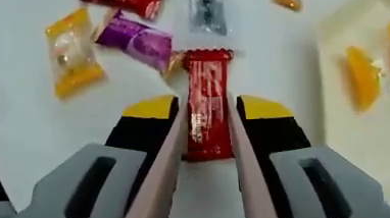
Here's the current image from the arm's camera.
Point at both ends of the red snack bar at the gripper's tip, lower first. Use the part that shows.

(209,161) and (206,50)

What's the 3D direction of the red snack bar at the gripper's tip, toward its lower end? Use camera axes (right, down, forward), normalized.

[0.00, 0.99, -0.15]

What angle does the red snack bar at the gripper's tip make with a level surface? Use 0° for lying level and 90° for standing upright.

0 degrees

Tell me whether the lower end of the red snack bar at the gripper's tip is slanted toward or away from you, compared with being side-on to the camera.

Toward

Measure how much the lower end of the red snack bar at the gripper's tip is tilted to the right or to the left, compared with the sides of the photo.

Right by 2 degrees

